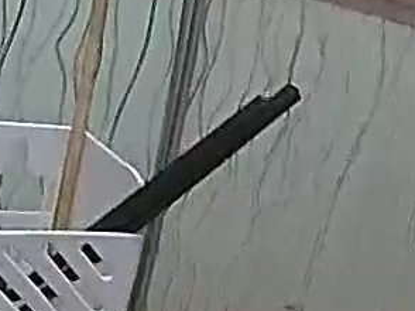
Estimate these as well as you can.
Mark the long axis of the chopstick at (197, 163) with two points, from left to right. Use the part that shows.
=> (100, 241) and (294, 85)
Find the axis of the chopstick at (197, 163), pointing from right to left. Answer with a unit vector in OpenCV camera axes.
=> (-0.74, 0.60, 0.30)
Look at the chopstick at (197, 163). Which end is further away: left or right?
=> the left end
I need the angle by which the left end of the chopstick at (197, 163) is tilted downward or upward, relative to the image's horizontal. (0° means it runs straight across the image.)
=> downward by 39°
